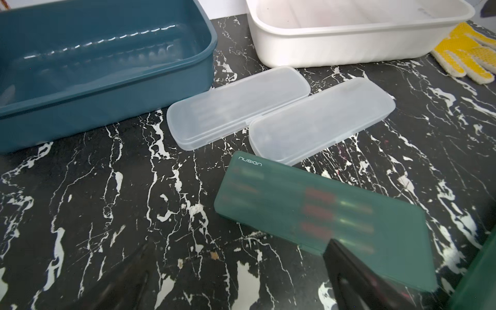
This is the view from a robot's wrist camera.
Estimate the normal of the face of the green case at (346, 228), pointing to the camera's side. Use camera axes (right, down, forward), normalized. (0.00, -0.50, -0.87)
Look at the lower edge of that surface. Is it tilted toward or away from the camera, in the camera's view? Toward
